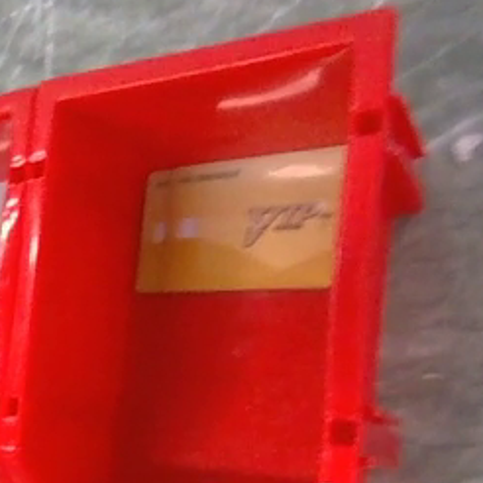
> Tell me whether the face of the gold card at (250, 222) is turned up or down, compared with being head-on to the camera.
up
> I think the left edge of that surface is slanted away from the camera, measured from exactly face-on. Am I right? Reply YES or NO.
YES
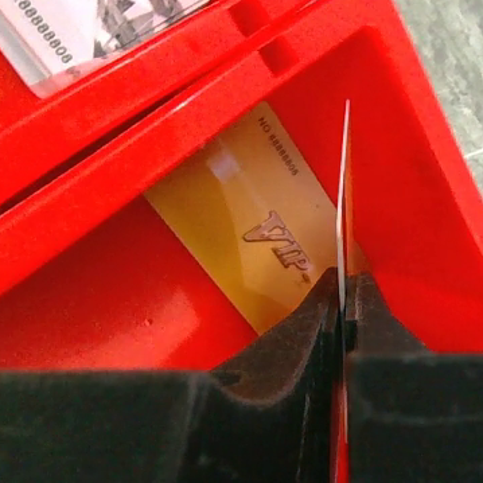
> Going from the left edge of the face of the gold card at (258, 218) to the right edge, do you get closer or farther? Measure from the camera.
farther
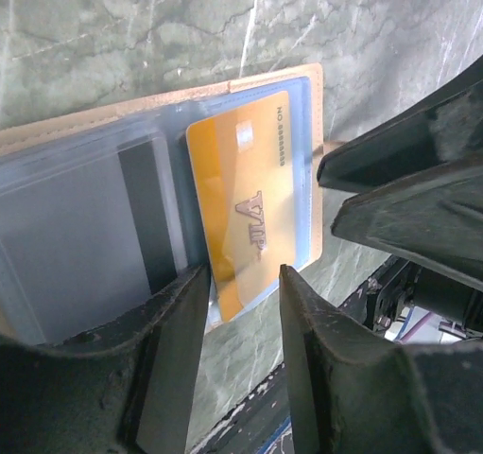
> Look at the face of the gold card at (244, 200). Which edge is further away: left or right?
the right edge
